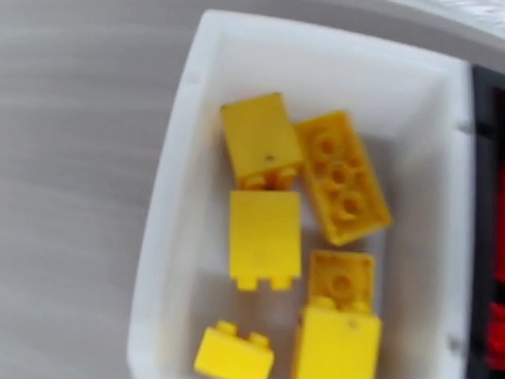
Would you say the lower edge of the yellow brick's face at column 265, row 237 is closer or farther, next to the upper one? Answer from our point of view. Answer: Closer.
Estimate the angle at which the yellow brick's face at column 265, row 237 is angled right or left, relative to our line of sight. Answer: 0°.
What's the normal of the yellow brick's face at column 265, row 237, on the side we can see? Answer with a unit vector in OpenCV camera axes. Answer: [-0.04, -0.26, -0.97]
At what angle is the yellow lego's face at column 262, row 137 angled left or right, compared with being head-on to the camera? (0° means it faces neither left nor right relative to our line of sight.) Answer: Right by 2°.
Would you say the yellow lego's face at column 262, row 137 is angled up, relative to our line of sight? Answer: Yes.
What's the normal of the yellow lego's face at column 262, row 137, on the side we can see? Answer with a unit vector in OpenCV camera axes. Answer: [0.00, -0.26, -0.96]
